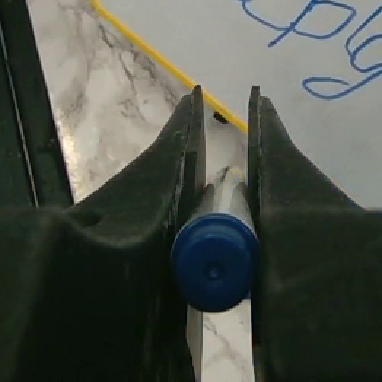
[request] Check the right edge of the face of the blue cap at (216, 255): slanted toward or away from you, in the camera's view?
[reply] Toward.
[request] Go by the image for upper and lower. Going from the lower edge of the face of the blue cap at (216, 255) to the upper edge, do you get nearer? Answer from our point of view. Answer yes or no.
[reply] Yes.
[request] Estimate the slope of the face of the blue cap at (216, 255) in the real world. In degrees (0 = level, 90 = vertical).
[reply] 41°.
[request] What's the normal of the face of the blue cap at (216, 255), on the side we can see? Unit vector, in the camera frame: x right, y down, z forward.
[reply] [-0.18, 0.48, -0.86]
